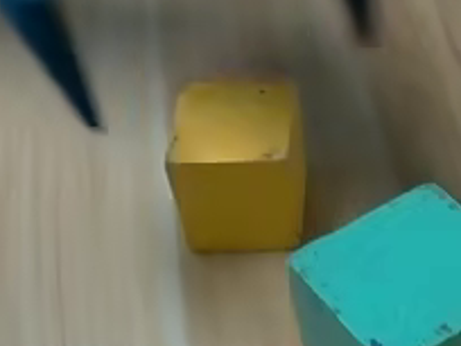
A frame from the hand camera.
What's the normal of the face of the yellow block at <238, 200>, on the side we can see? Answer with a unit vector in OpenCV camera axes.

(-0.06, 0.57, -0.82)

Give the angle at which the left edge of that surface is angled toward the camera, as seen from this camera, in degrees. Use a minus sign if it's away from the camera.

-4

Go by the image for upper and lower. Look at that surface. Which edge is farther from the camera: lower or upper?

The lower edge.

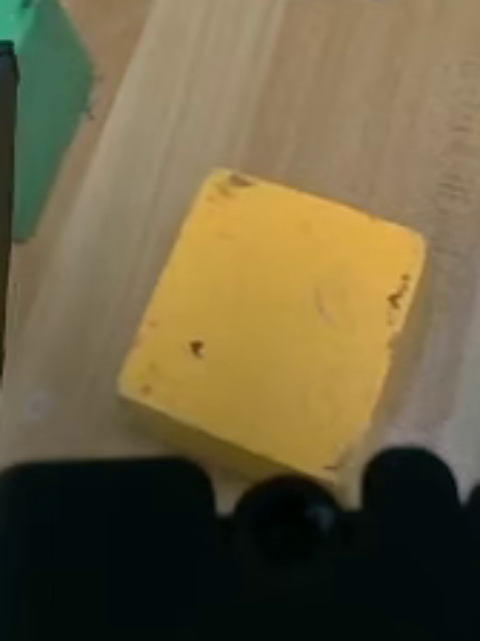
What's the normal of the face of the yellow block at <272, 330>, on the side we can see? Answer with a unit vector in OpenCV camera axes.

(-0.14, -0.27, -0.95)

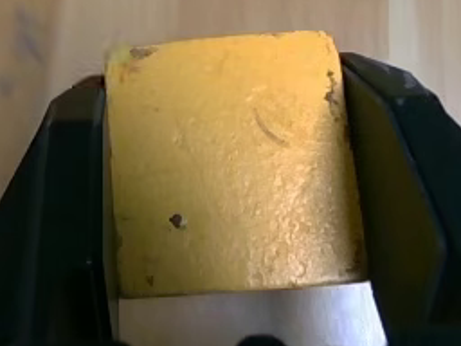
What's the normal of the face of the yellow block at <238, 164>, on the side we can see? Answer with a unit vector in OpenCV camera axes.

(0.02, -0.16, -0.99)

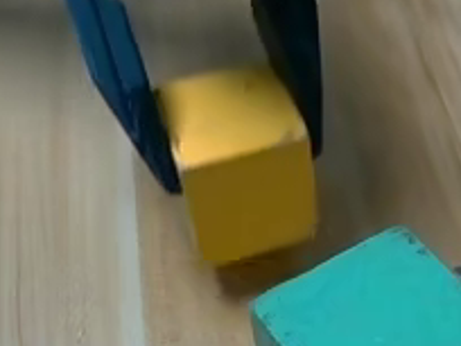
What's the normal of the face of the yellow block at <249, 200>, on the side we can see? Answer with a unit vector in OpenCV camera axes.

(0.26, 0.51, -0.82)

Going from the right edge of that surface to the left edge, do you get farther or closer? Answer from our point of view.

Closer.

